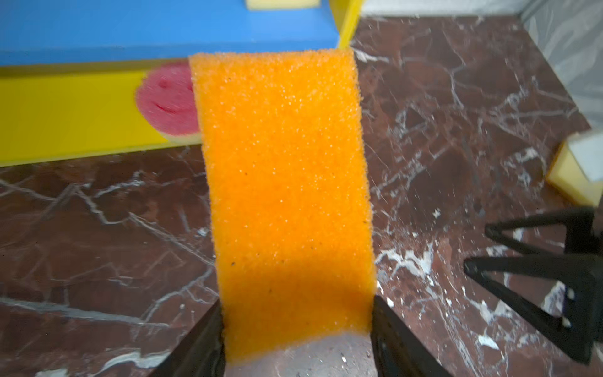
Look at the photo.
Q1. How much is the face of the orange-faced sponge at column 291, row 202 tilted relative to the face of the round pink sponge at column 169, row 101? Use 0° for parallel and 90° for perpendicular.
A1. 16 degrees

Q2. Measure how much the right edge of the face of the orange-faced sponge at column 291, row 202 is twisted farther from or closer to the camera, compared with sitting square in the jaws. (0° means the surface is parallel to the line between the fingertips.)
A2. 6 degrees farther

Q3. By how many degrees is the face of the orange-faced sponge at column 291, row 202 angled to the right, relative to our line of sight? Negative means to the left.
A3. 4

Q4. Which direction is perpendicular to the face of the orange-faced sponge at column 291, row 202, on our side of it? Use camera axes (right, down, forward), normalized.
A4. (0.12, -0.04, -0.99)

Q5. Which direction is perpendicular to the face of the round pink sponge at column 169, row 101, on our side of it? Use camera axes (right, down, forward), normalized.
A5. (0.15, -0.32, -0.94)

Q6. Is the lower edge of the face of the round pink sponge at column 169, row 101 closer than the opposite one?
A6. yes

